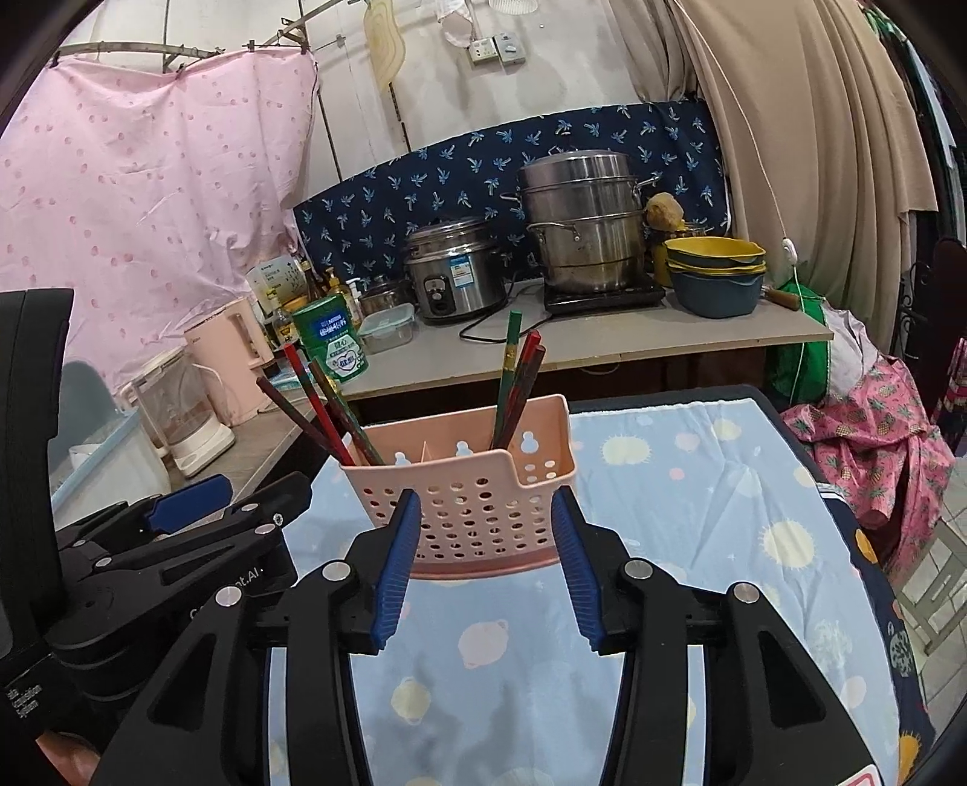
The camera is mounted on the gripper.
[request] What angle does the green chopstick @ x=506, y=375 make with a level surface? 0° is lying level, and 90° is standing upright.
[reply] 69 degrees
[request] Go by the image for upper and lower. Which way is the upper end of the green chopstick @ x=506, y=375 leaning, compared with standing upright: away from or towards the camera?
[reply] towards the camera
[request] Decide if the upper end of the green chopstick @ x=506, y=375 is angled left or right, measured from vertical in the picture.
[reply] right
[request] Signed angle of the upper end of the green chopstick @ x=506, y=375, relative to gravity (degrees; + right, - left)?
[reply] 18
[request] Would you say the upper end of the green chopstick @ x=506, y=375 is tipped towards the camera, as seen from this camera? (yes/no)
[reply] yes
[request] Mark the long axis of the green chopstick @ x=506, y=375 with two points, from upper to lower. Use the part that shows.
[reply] x=517, y=310 and x=495, y=440
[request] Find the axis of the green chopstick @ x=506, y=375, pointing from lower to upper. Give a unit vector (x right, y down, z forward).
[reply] [0.10, -0.78, -0.62]
